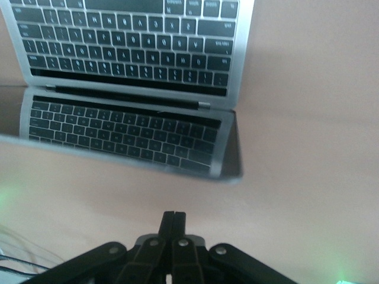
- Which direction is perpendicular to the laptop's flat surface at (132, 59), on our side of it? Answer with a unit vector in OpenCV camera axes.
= [-0.21, 0.50, -0.84]
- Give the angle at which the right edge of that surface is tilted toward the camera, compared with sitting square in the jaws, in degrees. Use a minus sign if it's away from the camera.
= 12
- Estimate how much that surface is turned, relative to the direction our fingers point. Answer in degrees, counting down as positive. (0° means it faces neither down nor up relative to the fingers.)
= 24
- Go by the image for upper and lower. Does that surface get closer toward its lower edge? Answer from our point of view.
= No.
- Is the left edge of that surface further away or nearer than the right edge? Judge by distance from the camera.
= Further away.
